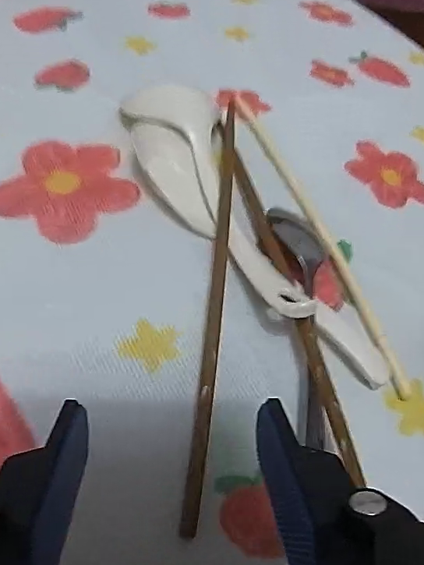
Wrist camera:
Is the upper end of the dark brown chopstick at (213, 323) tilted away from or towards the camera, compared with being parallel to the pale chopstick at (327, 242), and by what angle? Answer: 3° away
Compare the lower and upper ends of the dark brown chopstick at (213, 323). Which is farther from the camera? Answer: upper
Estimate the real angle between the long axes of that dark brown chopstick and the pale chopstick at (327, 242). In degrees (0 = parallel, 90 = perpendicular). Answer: 24°
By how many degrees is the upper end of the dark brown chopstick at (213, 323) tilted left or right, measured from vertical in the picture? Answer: 6° right
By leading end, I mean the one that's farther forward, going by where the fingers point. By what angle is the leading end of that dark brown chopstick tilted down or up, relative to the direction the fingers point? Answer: 43° up
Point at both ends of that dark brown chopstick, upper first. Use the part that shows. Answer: (232, 106) and (187, 539)
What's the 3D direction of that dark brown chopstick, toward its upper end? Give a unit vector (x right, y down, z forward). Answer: x=0.09, y=-0.84, z=0.54
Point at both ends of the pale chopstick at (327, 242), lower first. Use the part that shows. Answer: (408, 397) and (234, 94)
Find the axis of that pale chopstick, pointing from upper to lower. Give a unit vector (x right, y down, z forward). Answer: x=0.33, y=0.80, z=-0.50
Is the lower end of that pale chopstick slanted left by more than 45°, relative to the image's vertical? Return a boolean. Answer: false
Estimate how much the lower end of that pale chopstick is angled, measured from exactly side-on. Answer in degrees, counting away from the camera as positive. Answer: -32
